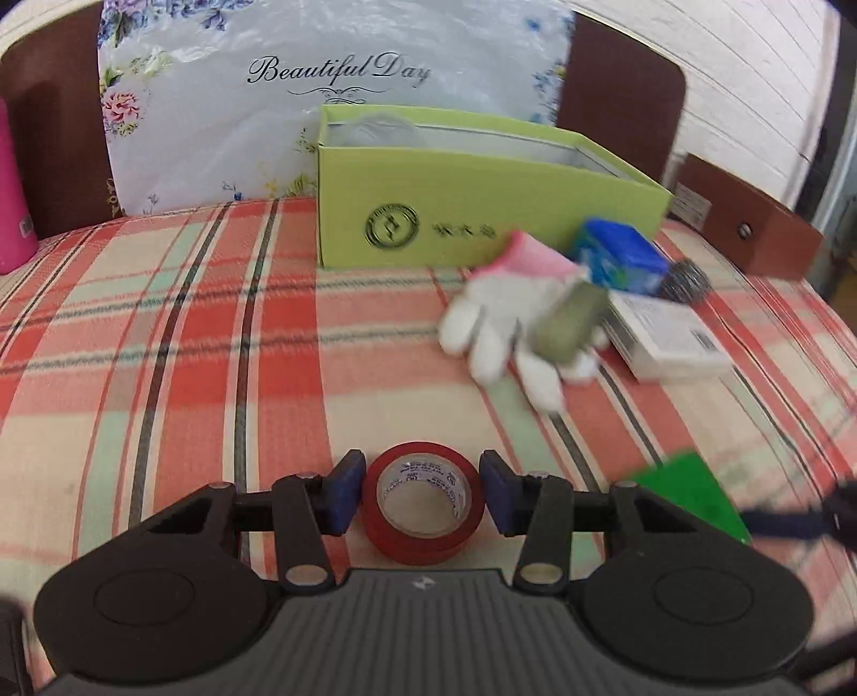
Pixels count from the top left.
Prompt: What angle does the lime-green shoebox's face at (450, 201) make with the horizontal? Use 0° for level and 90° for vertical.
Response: 89 deg

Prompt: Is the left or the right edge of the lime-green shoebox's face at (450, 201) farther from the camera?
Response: right

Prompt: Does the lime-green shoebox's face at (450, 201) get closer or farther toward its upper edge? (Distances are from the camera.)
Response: closer

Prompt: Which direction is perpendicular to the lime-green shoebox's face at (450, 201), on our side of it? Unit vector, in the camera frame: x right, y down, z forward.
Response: (0.21, 0.71, -0.67)

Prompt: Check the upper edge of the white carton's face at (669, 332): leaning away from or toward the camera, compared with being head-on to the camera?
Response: away

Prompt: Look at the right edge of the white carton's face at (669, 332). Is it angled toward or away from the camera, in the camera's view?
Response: away

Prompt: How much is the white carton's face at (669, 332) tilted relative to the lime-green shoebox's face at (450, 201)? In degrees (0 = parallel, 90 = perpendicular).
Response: 89 deg

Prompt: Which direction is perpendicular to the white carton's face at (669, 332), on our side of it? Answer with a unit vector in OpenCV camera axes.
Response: (0.24, -0.69, -0.68)

